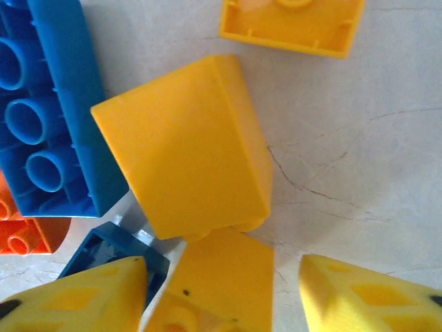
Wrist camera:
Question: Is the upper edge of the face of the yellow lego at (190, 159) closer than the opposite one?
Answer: Yes.

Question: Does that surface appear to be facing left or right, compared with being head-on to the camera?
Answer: Left.

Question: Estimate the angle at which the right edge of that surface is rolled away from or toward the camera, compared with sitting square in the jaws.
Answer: Toward by 10 degrees.

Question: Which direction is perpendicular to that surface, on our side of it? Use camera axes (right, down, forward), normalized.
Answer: (-0.16, 0.40, -0.90)

